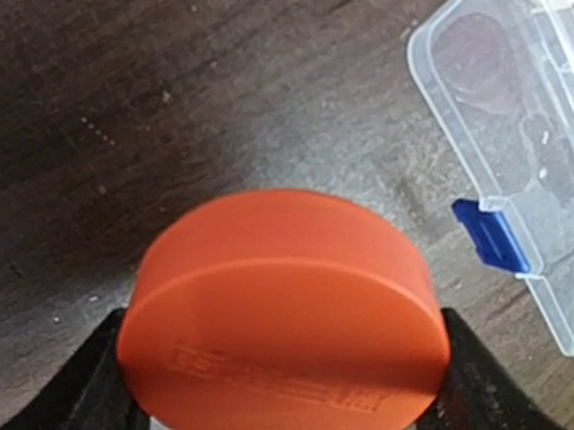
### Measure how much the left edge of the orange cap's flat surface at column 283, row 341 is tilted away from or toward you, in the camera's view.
0°.

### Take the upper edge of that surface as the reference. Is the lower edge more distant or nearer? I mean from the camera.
More distant.

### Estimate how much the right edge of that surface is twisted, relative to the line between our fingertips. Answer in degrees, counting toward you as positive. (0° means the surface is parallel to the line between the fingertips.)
0

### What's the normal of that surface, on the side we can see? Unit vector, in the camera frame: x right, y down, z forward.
(0.01, 0.53, -0.85)

